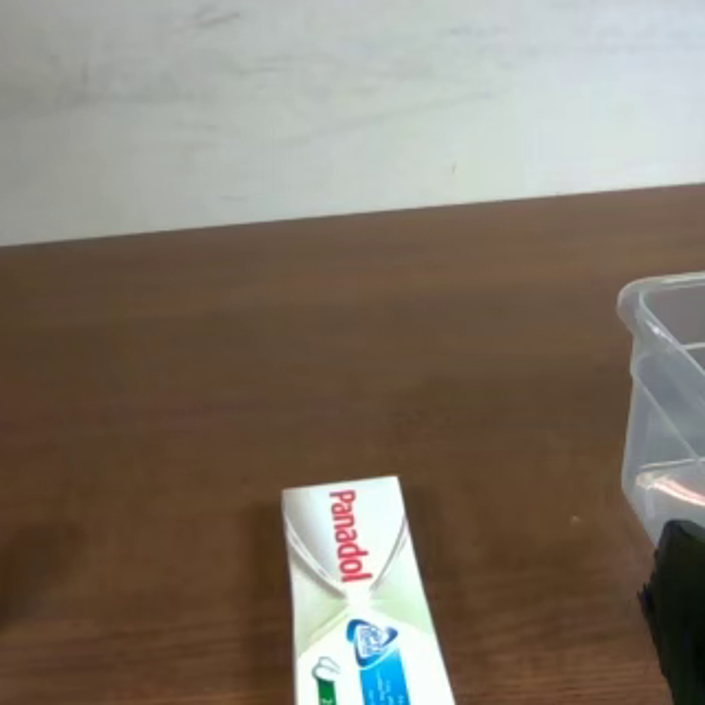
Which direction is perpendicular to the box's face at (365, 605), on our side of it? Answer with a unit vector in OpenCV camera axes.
x=-0.08, y=-0.81, z=-0.57
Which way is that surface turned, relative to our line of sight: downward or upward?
up
